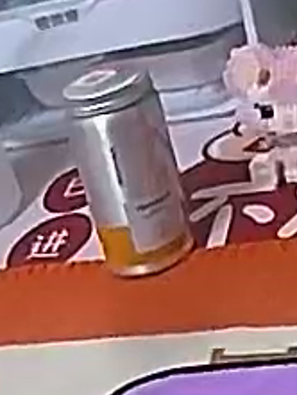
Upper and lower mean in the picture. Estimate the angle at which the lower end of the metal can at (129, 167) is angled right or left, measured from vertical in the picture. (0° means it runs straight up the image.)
right by 15°
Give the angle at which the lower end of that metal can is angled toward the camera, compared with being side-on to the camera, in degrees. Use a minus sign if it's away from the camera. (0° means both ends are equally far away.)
-19
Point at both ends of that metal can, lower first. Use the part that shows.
(159, 269) and (102, 64)
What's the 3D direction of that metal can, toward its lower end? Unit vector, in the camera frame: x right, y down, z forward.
[0.27, 0.89, 0.36]
